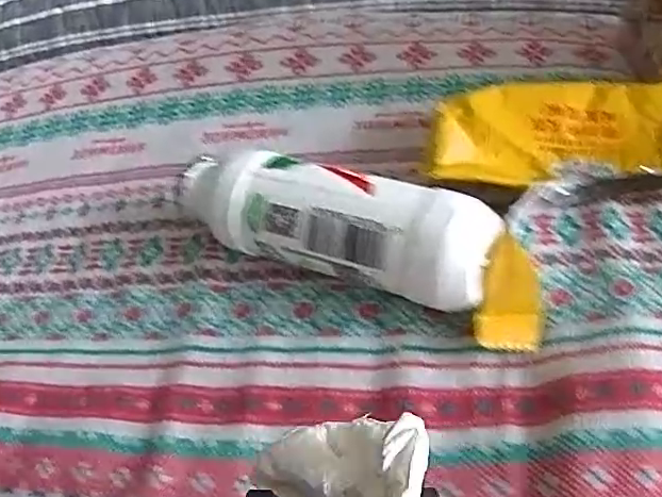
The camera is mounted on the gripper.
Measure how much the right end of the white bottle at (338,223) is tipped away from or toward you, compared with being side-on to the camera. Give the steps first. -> Ends: right (494,268); left (181,182)
Axis, left to right (right, down, forward): (0.87, 0.26, -0.42)
Result: 26 degrees toward me
